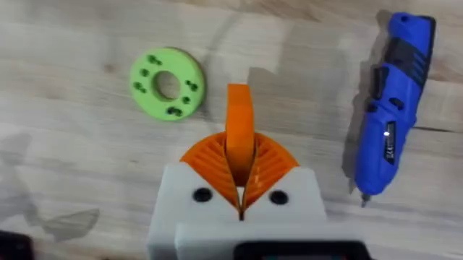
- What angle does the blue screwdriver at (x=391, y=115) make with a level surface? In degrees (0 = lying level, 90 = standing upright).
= 3 deg
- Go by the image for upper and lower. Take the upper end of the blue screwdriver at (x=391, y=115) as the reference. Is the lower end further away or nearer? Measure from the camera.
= further away
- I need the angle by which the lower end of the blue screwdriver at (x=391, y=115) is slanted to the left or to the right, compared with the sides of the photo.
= 17 deg to the left
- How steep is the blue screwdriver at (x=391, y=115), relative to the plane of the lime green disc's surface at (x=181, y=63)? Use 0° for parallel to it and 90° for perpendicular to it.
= 4 deg
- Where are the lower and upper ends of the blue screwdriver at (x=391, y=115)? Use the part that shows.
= (x=363, y=207) and (x=421, y=13)
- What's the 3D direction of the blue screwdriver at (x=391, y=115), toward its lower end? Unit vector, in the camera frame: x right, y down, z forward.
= [-0.12, 0.95, 0.29]
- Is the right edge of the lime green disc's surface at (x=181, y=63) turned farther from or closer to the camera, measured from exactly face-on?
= closer to the camera
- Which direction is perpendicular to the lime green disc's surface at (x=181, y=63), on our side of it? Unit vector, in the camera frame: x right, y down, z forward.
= [-0.10, 0.34, -0.94]
